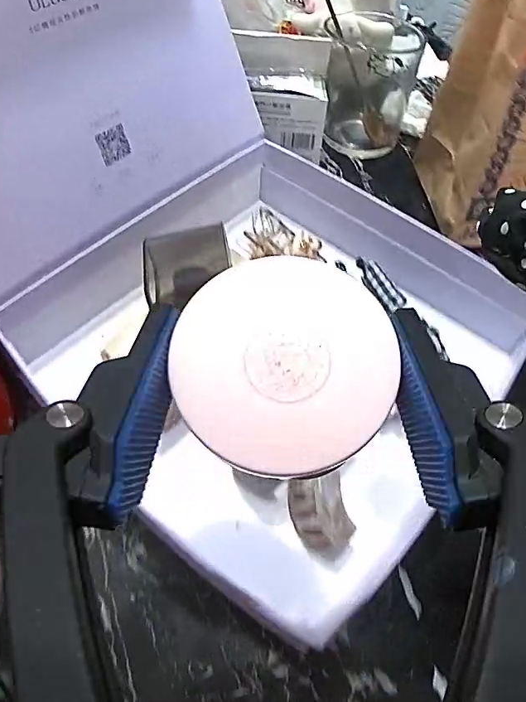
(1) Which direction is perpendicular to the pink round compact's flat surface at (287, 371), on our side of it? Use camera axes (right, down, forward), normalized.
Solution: [-0.01, -0.31, -0.95]
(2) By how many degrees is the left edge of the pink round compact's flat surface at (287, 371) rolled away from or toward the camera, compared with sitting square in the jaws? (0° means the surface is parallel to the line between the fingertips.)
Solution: 0 degrees
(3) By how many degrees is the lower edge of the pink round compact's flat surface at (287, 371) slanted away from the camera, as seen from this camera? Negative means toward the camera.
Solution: -16
